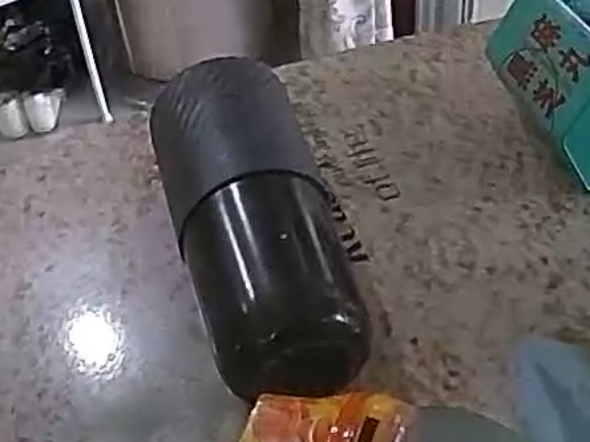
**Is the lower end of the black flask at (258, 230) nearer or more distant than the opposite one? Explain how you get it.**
Ends: lower (316, 399); upper (204, 60)
Axis, upper to lower (right, down, forward): x=0.28, y=0.76, z=-0.58
Result: Nearer

